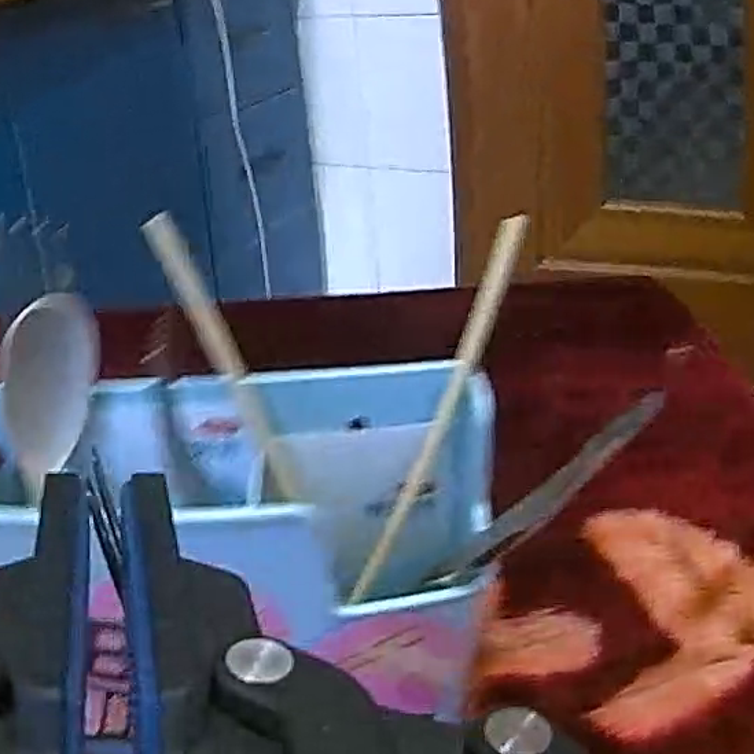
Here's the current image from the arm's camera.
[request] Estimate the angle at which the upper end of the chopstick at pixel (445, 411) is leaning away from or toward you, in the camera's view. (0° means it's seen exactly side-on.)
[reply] Toward by 14°.
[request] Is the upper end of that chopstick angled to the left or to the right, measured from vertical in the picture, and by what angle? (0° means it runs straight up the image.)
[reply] Right by 23°.
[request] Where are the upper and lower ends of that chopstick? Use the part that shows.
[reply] (520, 212) and (355, 604)
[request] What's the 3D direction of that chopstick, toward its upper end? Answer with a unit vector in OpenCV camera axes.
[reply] x=0.36, y=-0.91, z=-0.22
